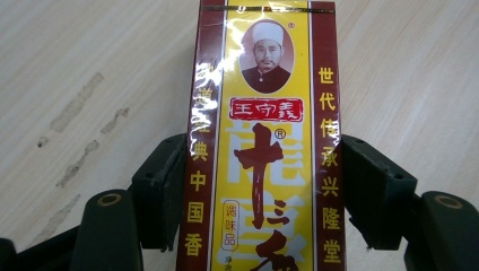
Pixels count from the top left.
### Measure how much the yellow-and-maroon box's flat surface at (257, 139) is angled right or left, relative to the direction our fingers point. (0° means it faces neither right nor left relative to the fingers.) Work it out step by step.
Normal (right, down, forward): x=-0.01, y=-0.23, z=-0.97
Fingers: x=0.00, y=-0.30, z=0.95
Result: 0°

